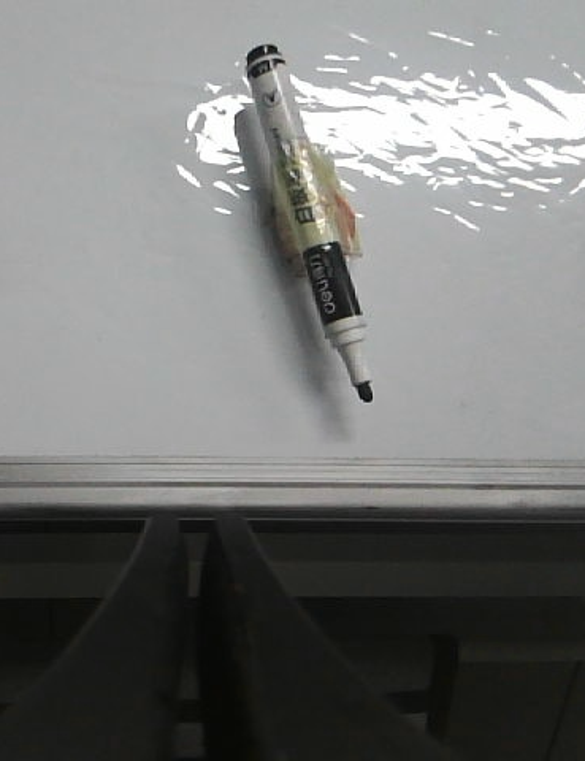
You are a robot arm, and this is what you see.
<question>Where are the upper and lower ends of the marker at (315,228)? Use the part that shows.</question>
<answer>(260,45) and (367,402)</answer>
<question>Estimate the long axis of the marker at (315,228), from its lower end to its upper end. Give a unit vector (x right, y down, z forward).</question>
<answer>[-0.27, -0.96, 0.11]</answer>
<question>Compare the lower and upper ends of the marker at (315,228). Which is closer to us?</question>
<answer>Lower.</answer>
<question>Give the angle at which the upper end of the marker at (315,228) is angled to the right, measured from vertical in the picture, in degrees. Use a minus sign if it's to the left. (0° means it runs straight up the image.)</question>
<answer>-17</answer>
